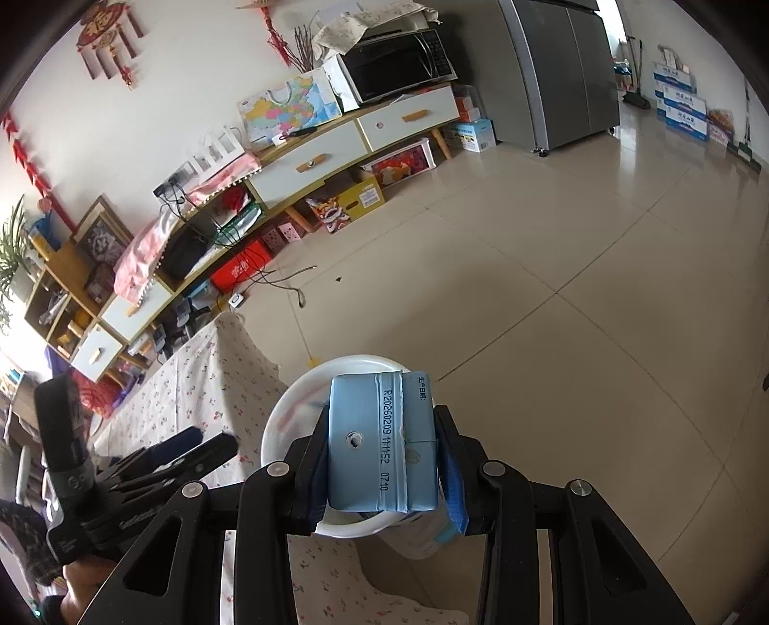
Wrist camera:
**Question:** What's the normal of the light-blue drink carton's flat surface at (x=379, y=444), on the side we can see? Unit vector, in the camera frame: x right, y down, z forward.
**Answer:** x=-0.10, y=-0.61, z=-0.79

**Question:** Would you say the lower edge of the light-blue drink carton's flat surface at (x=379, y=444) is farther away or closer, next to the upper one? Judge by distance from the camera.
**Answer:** Closer

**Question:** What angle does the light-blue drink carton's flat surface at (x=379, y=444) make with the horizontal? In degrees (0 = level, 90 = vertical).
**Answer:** 15°

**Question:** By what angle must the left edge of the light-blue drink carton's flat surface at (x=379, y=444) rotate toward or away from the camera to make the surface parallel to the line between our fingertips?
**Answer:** Turn it 5° toward the camera

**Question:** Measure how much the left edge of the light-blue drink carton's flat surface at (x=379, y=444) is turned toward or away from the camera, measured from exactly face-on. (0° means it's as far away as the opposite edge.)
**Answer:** 7° away from the camera

